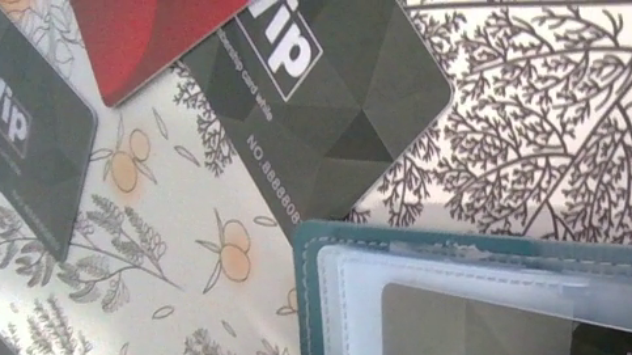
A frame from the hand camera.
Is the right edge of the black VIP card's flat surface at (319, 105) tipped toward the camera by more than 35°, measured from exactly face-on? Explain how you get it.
Normal (right, down, forward): [-0.74, 0.00, -0.67]
Result: yes
